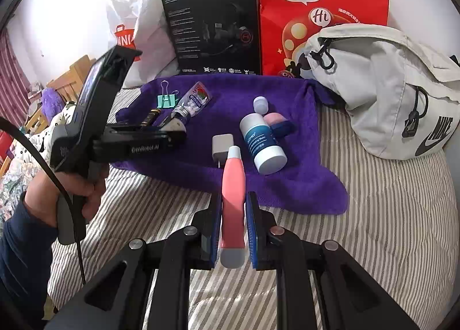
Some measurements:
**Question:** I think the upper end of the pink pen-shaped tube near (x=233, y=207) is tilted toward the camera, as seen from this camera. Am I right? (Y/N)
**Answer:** N

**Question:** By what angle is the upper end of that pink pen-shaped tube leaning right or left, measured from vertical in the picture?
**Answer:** Right by 1 degree.

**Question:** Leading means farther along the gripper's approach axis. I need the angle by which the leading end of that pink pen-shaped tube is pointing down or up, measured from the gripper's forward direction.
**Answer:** Up by 44 degrees.

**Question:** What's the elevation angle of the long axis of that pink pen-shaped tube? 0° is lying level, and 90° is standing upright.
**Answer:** 8 degrees.

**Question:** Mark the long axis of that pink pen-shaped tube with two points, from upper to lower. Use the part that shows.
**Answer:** (x=233, y=145) and (x=232, y=268)

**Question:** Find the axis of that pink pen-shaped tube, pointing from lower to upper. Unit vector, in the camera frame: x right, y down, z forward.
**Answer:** [0.02, -0.89, 0.45]

